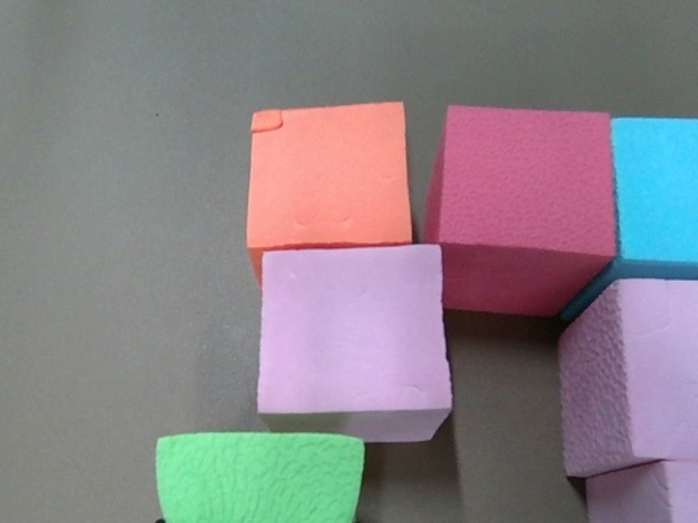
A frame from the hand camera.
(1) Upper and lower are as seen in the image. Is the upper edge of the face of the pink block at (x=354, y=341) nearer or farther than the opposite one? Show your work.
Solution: Normal (right, down, forward): [0.01, -0.45, -0.89]
Result: farther
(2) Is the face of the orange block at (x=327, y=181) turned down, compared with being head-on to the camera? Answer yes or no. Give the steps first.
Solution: Normal (right, down, forward): [0.01, -0.46, -0.89]
Result: no
